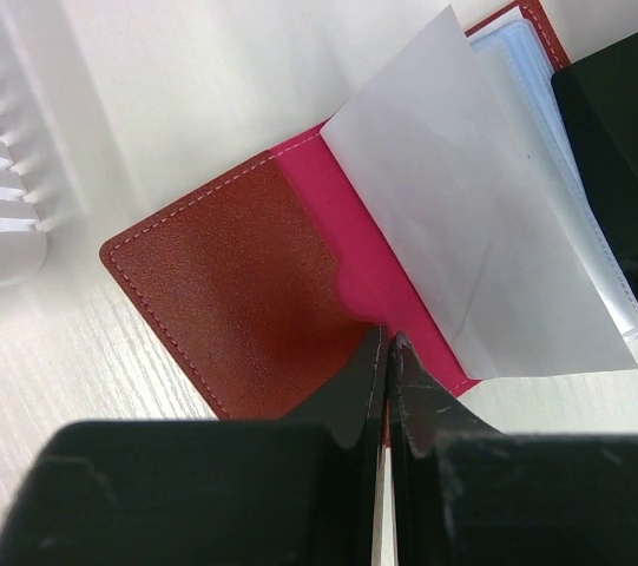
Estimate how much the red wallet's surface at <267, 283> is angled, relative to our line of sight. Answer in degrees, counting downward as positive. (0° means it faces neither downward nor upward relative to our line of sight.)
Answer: 7
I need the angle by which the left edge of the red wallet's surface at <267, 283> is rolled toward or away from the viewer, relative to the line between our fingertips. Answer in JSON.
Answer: {"direction": "toward", "degrees": 8}
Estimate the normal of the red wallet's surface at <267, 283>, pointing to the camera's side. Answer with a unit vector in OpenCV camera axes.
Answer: x=-0.02, y=0.13, z=-0.99
